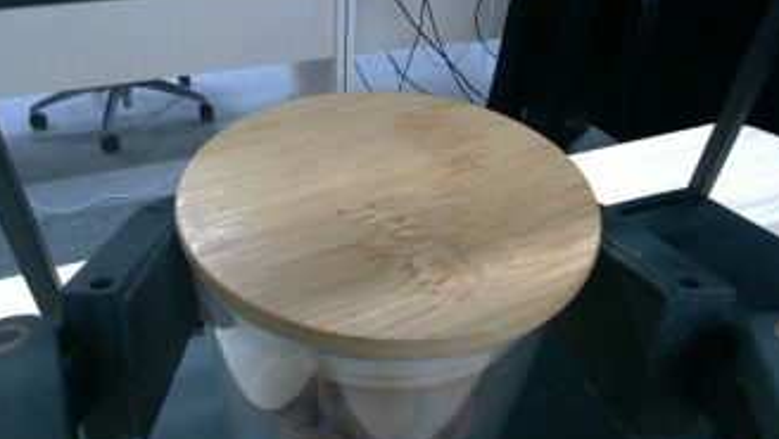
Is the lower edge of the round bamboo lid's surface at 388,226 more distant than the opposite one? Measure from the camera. No
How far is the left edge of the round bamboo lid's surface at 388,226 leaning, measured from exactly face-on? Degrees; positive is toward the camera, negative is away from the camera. 7
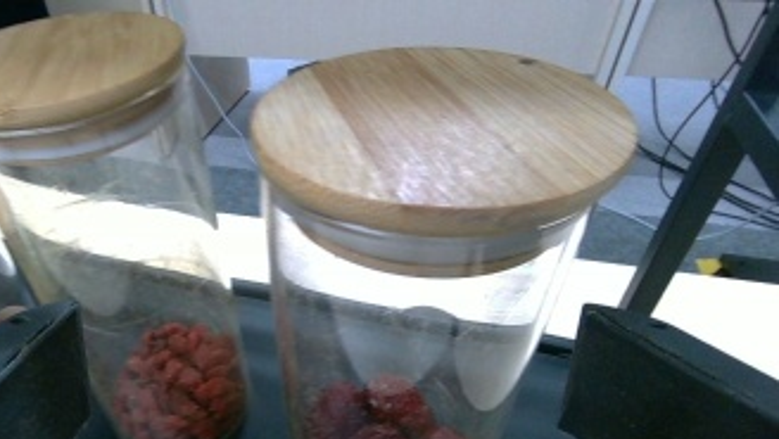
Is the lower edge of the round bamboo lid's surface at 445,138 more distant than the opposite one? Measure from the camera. No
